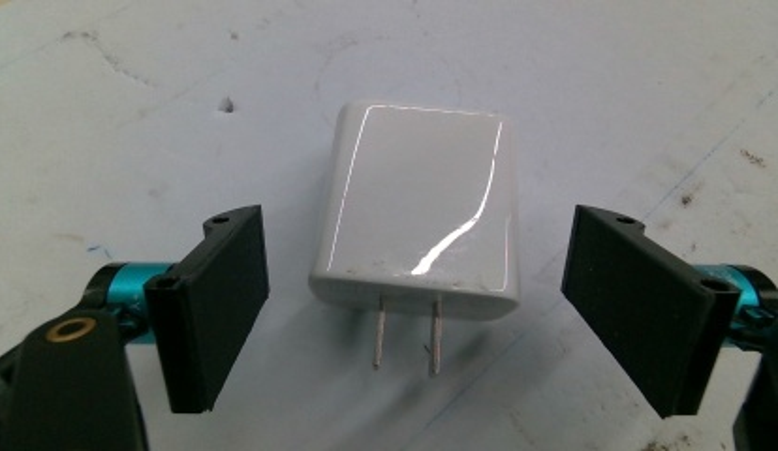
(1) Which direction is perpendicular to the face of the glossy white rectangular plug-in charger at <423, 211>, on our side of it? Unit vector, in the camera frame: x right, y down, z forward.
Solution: x=0.05, y=-0.38, z=-0.92
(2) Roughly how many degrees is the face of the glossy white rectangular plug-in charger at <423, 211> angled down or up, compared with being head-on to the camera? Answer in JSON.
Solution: {"direction": "up", "degrees": 24}
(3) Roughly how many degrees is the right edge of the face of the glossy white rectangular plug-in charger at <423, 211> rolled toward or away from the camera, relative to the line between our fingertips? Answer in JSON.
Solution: {"direction": "away", "degrees": 2}
